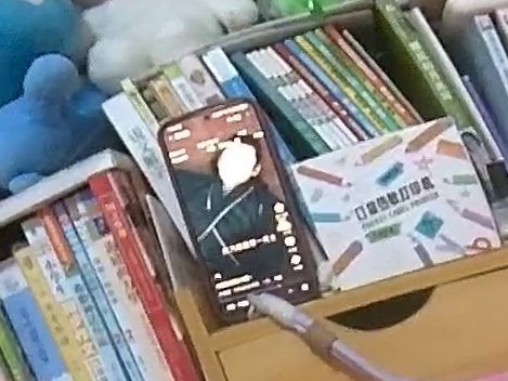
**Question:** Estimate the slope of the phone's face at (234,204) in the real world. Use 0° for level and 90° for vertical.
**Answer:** 78 deg

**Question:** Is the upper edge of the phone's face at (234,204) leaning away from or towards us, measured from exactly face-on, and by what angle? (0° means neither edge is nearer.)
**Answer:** 13 deg away

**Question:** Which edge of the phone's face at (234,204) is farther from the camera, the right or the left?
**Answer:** Left

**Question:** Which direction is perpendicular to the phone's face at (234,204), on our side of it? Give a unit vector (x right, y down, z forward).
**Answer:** (-0.16, -0.23, -0.96)

